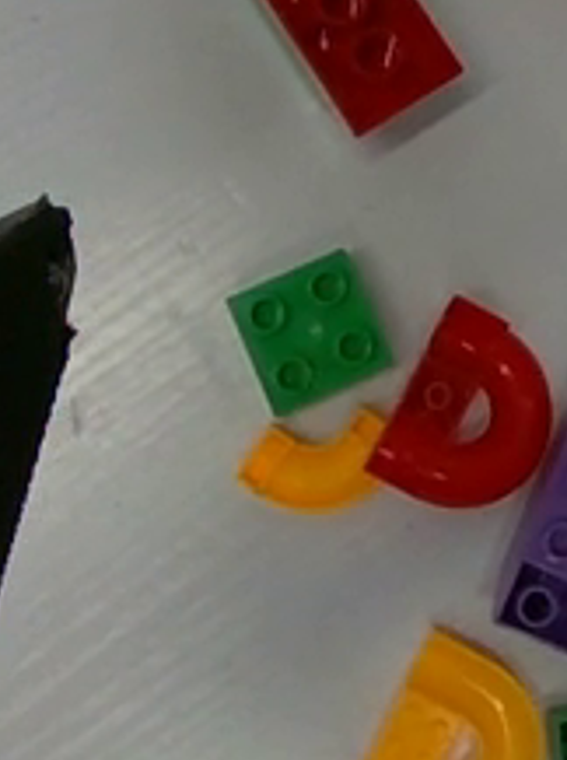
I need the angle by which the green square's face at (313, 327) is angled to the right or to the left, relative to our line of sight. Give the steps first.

Normal (right, down, forward): x=0.00, y=-0.05, z=-1.00
Result: To the right by 1 degree.

